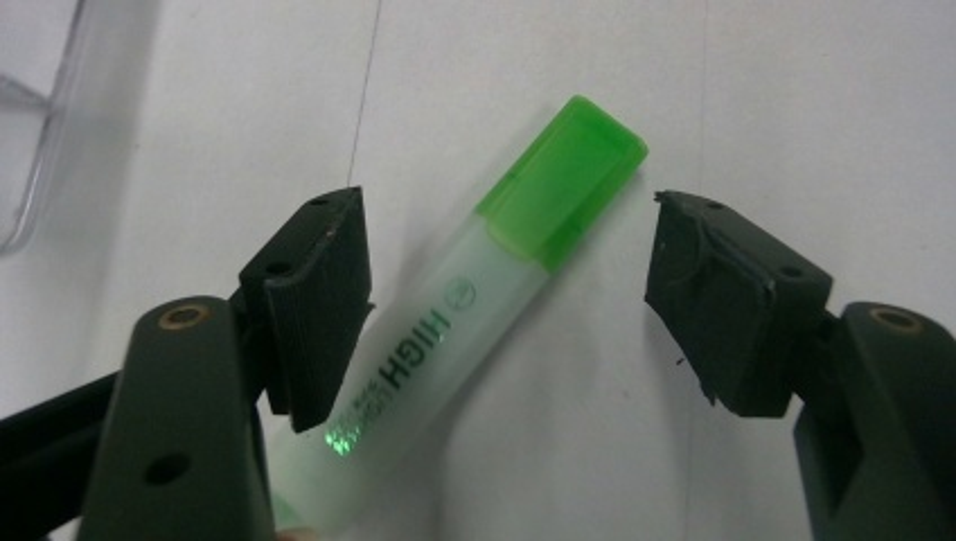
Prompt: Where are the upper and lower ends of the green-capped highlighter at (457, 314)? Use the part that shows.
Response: (615, 118) and (283, 528)

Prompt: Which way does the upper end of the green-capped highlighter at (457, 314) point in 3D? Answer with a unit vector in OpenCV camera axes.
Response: (0.63, -0.77, 0.11)

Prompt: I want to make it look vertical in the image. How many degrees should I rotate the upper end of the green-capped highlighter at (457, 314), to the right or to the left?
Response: turn it 39° left

